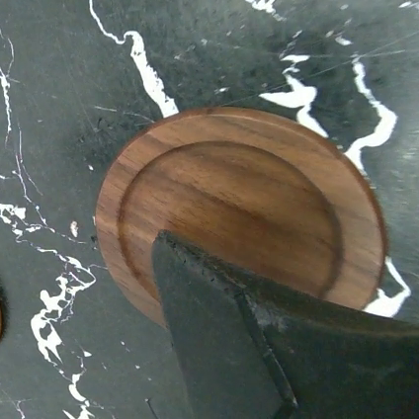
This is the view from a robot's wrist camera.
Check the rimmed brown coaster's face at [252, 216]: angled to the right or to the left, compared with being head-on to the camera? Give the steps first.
Normal (right, down, forward): (-0.21, 0.36, -0.91)
Result: Left
